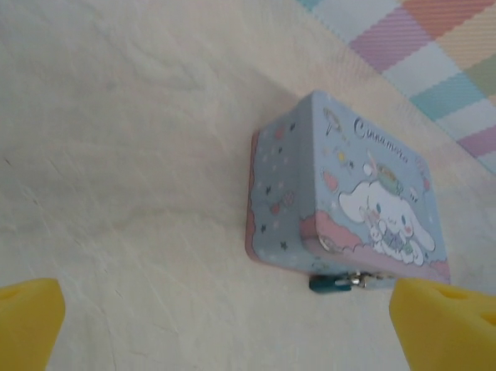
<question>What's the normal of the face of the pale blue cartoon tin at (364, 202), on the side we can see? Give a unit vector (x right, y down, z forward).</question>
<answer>x=0.62, y=-0.29, z=-0.73</answer>
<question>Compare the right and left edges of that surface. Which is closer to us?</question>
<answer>The left edge.</answer>
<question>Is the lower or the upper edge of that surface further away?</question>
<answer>The upper edge.</answer>
